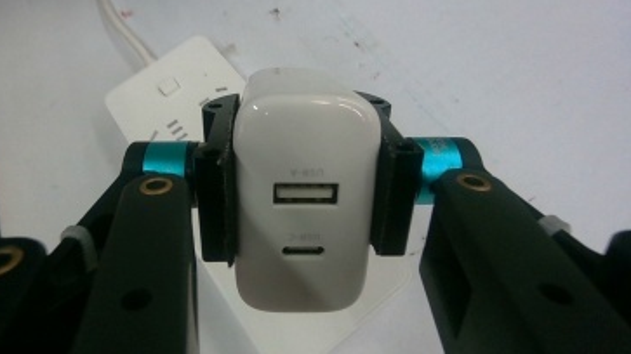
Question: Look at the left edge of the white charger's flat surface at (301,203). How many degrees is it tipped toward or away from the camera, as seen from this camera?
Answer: 5 degrees toward.

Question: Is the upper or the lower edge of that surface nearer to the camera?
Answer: Upper.

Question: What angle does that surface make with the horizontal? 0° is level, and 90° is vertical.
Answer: 43 degrees.

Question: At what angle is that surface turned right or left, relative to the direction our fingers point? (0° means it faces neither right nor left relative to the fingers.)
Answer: 2 degrees left.

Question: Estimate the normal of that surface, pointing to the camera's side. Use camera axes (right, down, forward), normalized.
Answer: (0.11, 0.37, -0.92)

